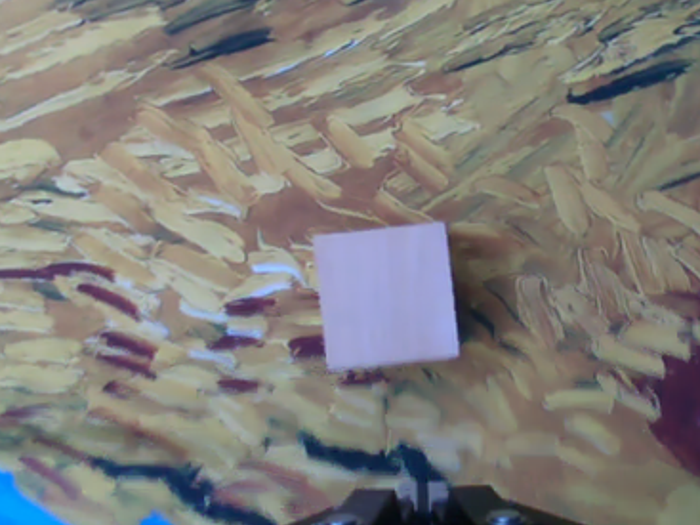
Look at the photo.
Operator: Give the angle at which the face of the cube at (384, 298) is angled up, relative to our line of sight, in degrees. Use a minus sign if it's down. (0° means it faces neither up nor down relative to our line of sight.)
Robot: -4
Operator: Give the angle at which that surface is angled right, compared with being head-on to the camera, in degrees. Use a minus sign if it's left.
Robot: -2
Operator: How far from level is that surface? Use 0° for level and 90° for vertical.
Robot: 1°
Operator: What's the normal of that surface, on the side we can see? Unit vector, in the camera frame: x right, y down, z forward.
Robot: [-0.08, 0.03, -1.00]
